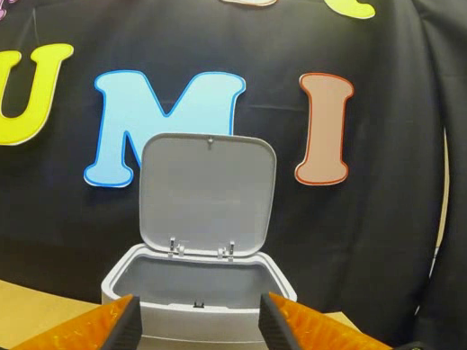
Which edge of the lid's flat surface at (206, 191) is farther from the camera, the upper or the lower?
the lower edge
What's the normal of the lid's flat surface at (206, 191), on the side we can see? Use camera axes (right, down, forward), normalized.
(0.08, 0.18, -0.98)
